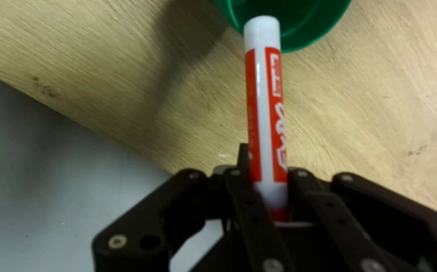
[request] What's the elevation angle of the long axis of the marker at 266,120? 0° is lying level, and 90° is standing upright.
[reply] 37°
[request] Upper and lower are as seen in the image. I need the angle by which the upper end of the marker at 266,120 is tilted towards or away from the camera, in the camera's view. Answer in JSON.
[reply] {"direction": "away", "degrees": 11}
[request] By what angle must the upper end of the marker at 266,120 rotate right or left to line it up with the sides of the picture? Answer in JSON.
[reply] {"turn": "right", "degrees": 4}
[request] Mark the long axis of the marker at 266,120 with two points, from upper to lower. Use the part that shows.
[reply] 259,16 and 273,220
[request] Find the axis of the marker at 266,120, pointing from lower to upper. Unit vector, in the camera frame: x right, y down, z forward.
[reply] x=-0.04, y=-0.99, z=0.12
